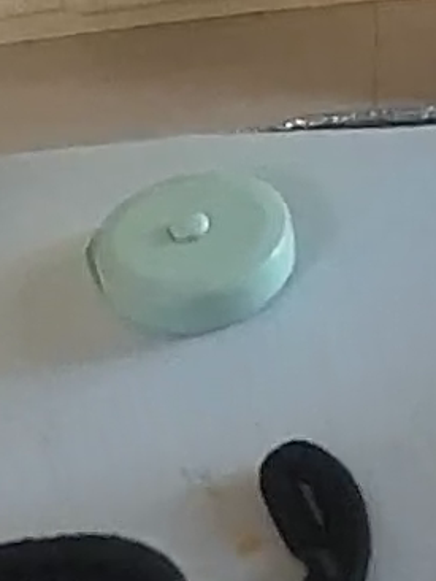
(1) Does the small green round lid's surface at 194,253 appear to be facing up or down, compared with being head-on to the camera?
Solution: Up
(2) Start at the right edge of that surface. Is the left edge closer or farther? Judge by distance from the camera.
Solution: Farther
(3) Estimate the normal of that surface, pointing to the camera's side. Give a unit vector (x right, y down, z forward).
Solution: [-0.17, -0.70, -0.69]
